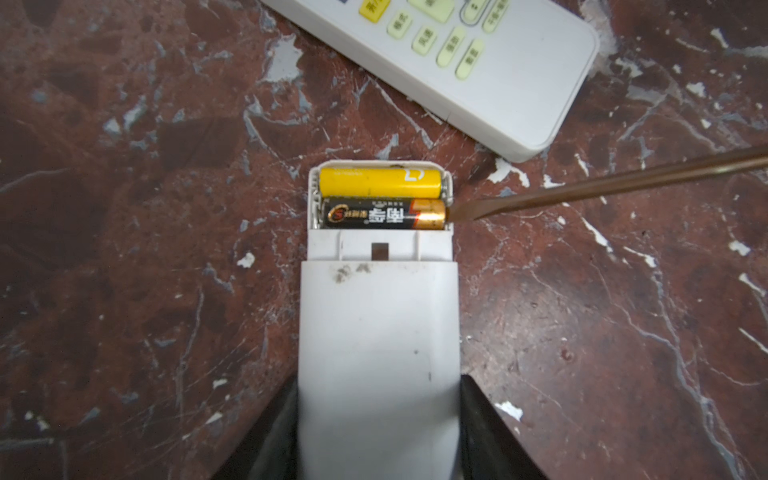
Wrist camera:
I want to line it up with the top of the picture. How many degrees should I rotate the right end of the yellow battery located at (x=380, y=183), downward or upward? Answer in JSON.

{"turn": "none", "degrees": 0}

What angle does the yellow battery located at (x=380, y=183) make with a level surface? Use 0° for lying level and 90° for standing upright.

3 degrees

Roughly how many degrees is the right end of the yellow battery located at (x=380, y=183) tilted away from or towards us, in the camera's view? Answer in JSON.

{"direction": "none", "degrees": 0}

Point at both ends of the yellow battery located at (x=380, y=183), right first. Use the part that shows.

(x=441, y=183) and (x=319, y=183)

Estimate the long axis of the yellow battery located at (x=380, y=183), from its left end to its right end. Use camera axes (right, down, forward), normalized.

x=1.00, y=0.00, z=0.00

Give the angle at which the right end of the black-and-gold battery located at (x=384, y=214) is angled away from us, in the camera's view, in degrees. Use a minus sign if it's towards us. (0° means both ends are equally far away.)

2

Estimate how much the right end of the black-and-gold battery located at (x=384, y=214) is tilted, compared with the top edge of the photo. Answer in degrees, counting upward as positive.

-1

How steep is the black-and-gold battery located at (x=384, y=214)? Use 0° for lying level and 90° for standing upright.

2 degrees

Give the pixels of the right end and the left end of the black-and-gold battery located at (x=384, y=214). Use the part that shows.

(x=446, y=214) and (x=322, y=213)

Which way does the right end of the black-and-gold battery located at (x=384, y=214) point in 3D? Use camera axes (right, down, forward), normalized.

x=1.00, y=0.01, z=0.02

